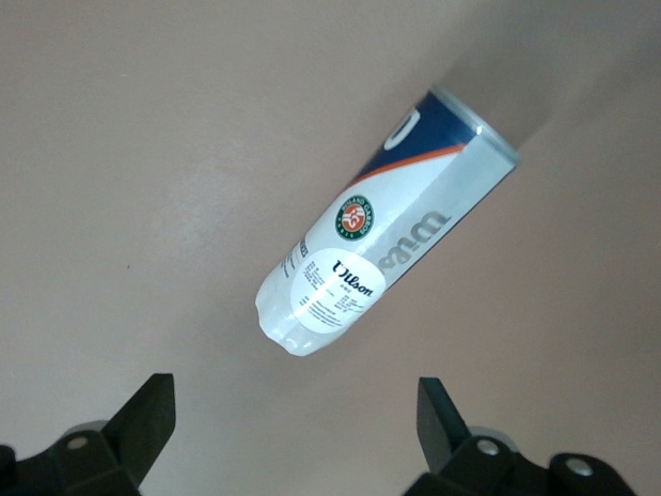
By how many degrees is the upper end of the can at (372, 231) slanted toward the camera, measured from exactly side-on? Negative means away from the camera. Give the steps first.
Ends: upper (477, 115); lower (273, 341)
Axis, lower to upper (right, down, forward): [0.60, -0.70, -0.39]
Result: 20

